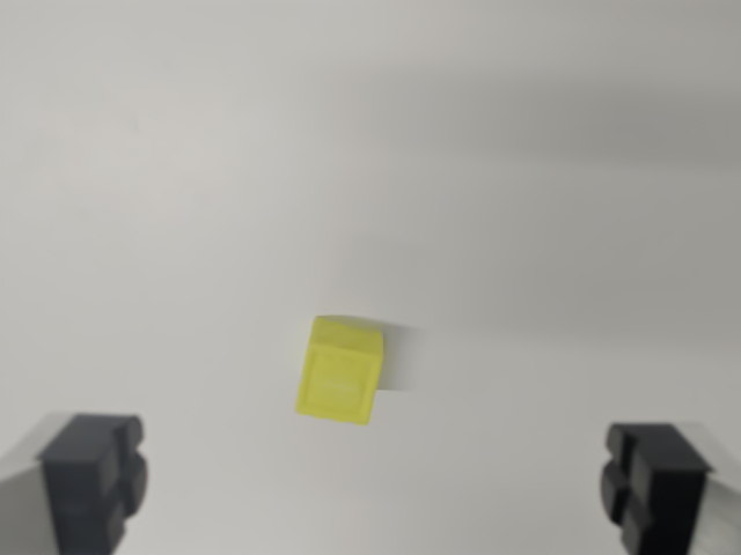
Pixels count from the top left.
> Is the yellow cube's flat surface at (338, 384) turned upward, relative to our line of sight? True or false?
false
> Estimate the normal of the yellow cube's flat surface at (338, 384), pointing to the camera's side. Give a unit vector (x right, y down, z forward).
x=-0.02, y=0.24, z=-0.97
